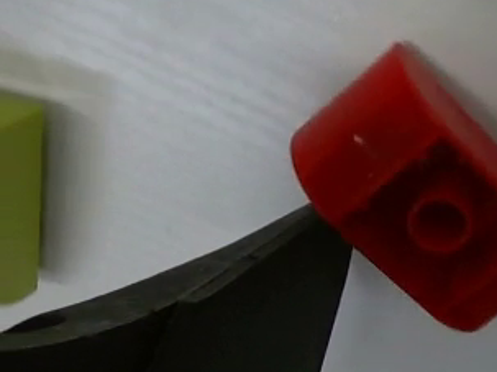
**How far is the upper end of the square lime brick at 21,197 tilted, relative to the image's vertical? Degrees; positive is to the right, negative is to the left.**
2

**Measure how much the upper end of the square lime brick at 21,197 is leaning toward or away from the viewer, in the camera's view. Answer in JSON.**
{"direction": "toward", "degrees": 28}

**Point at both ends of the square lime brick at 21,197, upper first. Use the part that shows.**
24,95 and 17,301

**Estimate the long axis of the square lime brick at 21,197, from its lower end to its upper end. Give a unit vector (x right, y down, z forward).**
[0.11, -0.89, -0.44]

